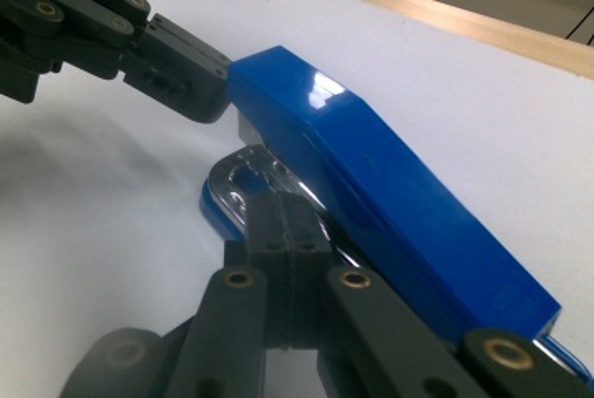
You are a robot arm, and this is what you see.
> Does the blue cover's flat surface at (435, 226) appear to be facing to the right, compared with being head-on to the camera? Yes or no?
yes
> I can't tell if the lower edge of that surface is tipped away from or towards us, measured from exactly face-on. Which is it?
towards
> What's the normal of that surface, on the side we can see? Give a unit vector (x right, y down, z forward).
(0.19, -0.42, -0.89)
